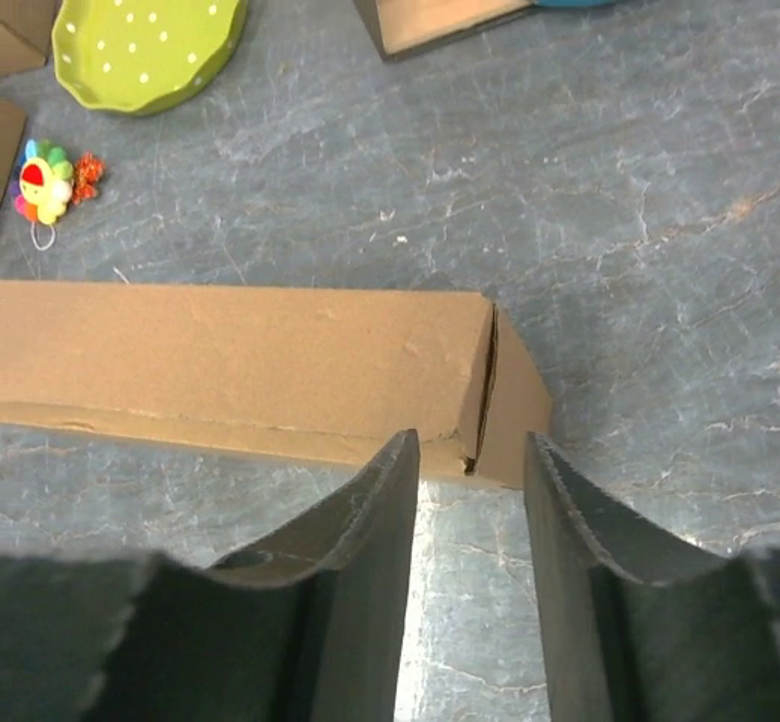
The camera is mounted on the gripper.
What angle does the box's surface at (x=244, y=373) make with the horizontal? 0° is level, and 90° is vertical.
9°
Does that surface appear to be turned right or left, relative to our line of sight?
left
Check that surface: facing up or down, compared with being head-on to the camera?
up
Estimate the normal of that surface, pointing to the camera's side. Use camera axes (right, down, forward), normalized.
x=-0.33, y=-0.38, z=-0.86
